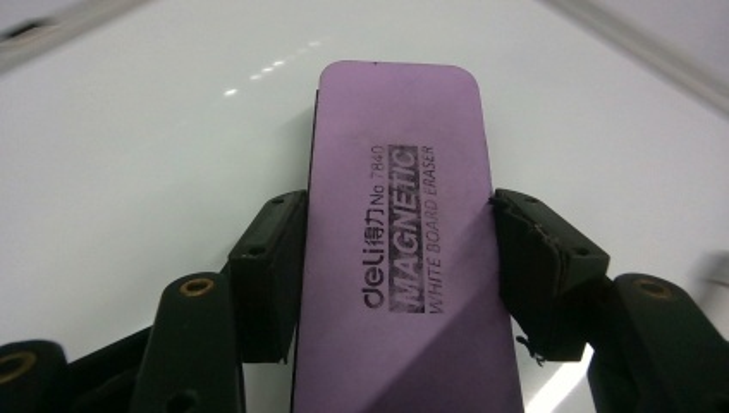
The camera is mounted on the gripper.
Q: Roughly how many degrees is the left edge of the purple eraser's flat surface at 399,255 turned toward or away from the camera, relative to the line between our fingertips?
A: Toward by 3°
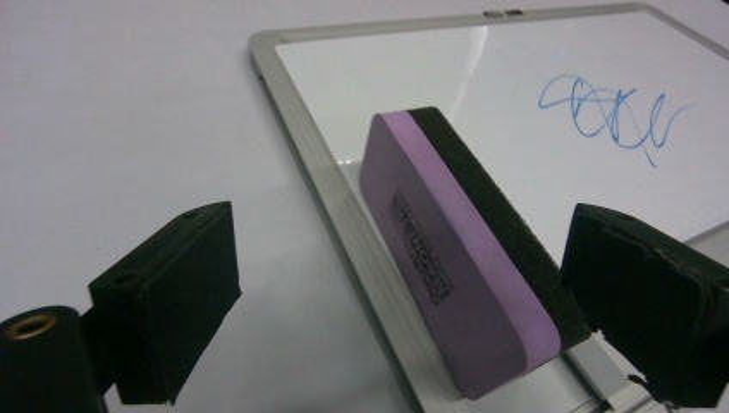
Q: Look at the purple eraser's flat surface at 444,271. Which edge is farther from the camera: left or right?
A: Left
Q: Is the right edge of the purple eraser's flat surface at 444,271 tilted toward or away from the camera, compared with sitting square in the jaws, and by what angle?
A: Toward by 62°
